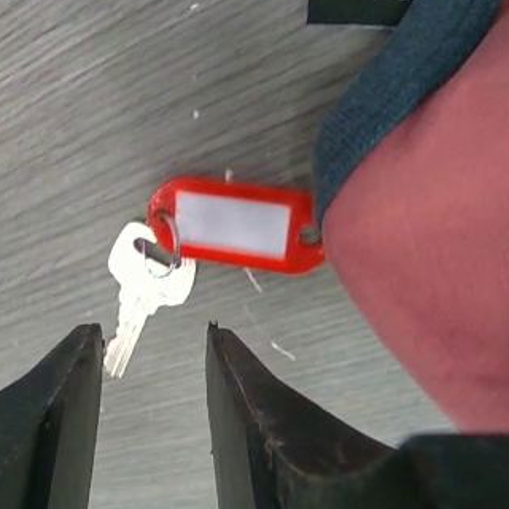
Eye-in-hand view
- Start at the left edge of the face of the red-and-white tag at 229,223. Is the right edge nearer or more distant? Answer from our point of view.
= nearer
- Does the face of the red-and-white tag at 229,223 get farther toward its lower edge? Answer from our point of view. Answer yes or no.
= yes
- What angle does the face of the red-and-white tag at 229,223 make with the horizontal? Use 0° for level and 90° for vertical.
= 1°
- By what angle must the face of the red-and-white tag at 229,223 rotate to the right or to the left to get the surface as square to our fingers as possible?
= turn it right by 21°
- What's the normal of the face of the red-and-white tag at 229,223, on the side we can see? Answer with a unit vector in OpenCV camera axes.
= [-0.20, 0.35, -0.92]
